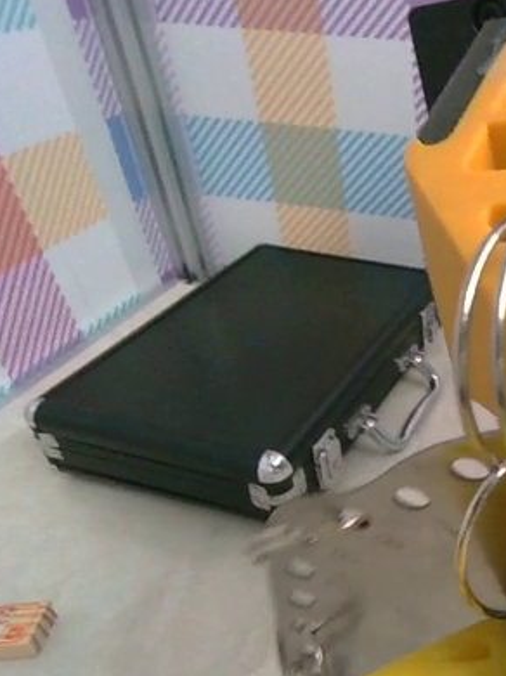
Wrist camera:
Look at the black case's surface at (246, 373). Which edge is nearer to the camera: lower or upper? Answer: lower
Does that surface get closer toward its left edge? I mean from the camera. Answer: nope
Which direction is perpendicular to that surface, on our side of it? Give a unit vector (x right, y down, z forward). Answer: [-0.17, -0.84, -0.51]
